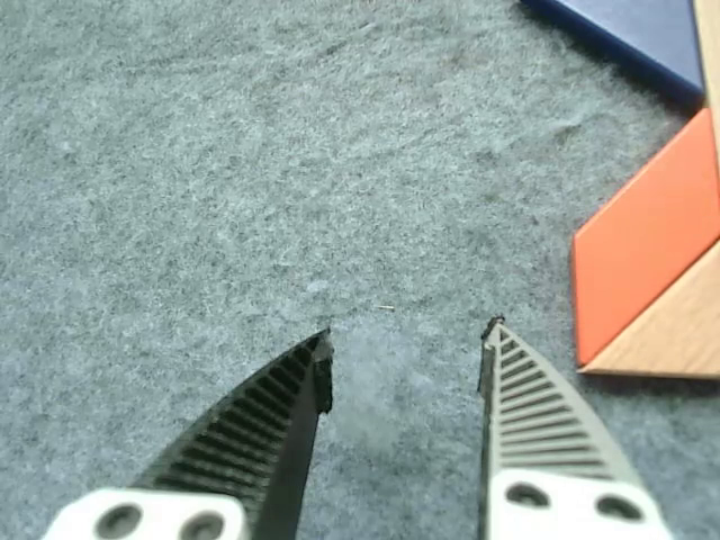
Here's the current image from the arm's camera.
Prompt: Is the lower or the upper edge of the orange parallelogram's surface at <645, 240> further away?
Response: the upper edge

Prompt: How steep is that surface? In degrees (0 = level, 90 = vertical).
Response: 6 degrees

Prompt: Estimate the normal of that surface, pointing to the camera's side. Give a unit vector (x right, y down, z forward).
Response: (-0.36, -0.16, -0.92)

